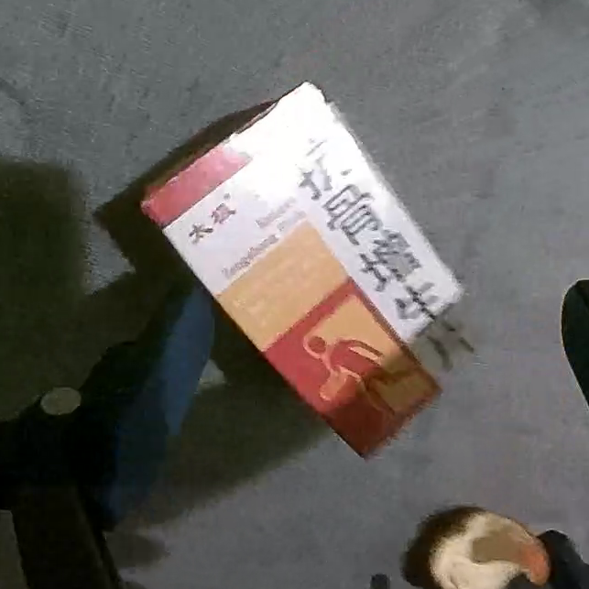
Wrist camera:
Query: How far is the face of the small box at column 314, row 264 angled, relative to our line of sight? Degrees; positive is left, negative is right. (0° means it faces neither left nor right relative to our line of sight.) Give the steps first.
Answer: Normal (right, down, forward): x=0.27, y=0.16, z=-0.95
Result: -18
